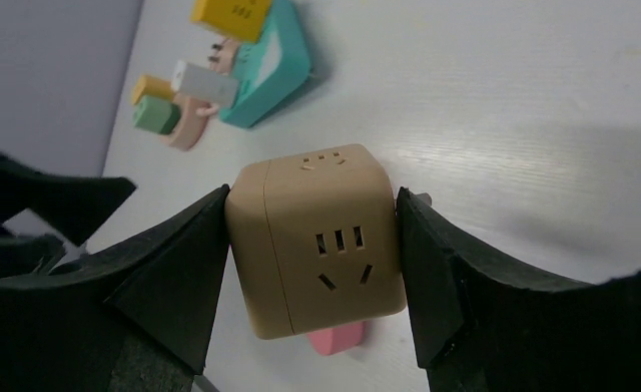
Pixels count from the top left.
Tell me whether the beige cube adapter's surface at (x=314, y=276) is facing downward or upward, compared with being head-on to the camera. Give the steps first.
Normal (right, down, forward): x=0.05, y=0.28, z=-0.96
Result: down
